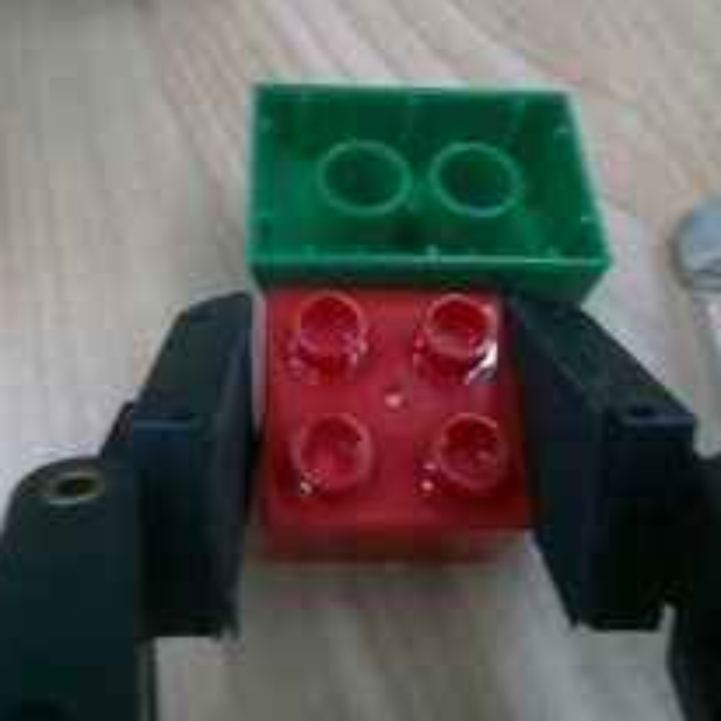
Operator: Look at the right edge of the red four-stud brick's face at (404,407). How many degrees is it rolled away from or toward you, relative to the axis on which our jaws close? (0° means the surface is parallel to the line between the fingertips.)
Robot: Away by 1°.
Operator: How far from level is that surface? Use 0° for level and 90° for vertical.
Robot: 2°.
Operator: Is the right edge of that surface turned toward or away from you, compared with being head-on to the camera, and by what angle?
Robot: Away by 8°.
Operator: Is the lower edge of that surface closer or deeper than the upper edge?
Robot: Closer.
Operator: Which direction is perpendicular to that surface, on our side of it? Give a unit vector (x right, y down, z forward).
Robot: [0.09, -0.39, -0.91]
